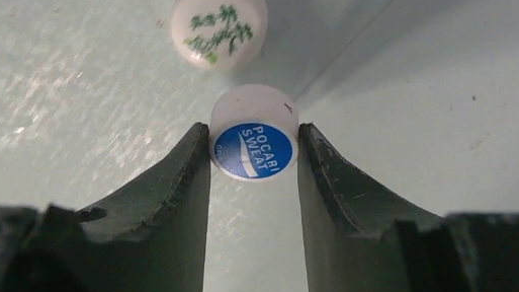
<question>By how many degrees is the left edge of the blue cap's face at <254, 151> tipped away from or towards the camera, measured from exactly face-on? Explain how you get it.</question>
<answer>Normal (right, down, forward): [-0.01, 0.64, -0.77]
Result: away from the camera by 1°</answer>
